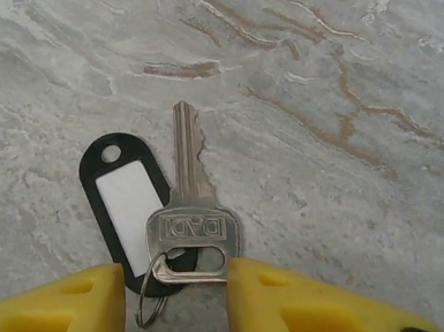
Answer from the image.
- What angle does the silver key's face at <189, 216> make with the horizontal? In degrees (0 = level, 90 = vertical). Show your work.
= Normal (right, down, forward): [-0.02, -0.37, -0.93]
Up: [-0.03, -0.35, -0.93]
Result: 1 deg
